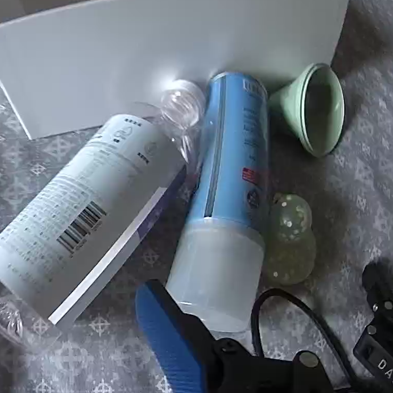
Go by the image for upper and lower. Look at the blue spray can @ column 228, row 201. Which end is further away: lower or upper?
The upper end
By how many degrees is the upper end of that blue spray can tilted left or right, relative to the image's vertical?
7 degrees right
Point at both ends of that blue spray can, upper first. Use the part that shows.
column 232, row 72 and column 201, row 328
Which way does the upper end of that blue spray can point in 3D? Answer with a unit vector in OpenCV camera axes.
x=0.16, y=-0.84, z=0.52
